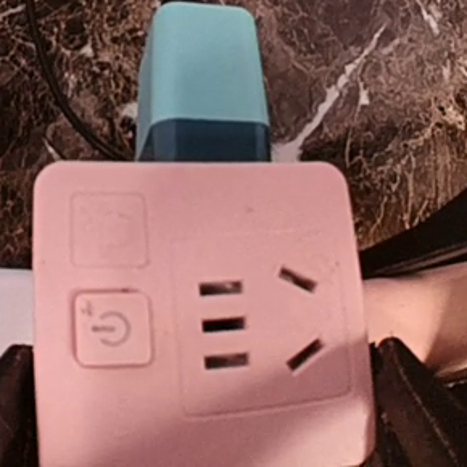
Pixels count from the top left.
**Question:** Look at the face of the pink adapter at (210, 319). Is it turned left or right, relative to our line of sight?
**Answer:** Right.

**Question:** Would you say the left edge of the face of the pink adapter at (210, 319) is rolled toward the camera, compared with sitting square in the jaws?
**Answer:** Yes.

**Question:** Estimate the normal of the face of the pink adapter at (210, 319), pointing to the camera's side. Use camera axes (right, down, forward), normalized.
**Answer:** [0.29, -0.20, -0.93]

